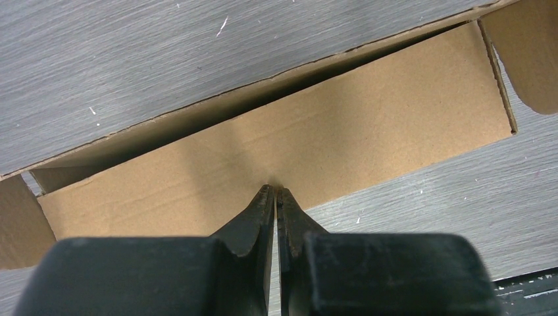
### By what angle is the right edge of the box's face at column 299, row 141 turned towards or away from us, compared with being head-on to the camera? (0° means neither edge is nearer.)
0°

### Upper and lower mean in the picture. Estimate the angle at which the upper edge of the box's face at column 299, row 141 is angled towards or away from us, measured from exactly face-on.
Towards us by 4°

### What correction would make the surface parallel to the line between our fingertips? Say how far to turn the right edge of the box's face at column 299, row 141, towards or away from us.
Turn it away from us by 4°

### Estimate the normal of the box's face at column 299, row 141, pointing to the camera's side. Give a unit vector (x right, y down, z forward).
[-0.06, 0.13, -0.99]

